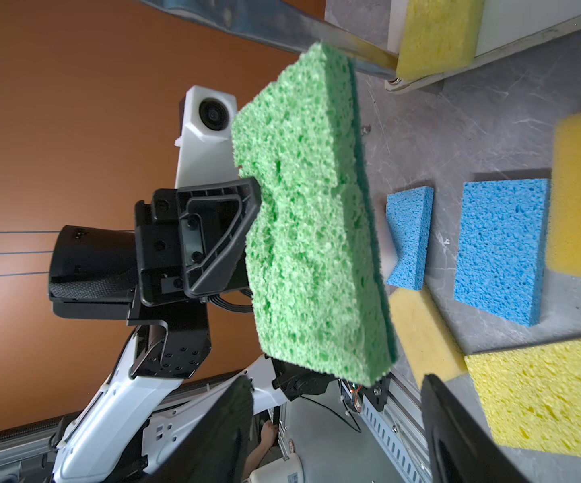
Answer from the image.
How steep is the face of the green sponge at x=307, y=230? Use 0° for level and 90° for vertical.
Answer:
19°
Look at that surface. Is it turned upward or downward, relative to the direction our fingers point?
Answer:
Upward
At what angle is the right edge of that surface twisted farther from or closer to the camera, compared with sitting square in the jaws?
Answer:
Closer to the camera by 42°
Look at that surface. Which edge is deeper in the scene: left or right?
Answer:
The left edge
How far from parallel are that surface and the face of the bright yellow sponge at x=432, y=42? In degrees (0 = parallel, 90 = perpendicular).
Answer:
19°
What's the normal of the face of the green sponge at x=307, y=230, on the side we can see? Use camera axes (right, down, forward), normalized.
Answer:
[-0.77, 0.13, -0.62]
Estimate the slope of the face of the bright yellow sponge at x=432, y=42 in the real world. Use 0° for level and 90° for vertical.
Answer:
1°
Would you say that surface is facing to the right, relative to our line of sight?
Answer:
No
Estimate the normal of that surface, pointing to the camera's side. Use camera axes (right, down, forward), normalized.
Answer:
[-0.94, 0.05, -0.34]
